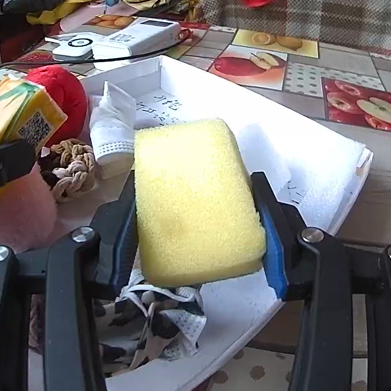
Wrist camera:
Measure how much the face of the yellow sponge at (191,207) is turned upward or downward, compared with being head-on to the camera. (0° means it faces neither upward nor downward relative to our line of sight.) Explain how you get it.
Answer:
Normal (right, down, forward): [-0.11, -0.36, -0.93]
Result: up by 19 degrees
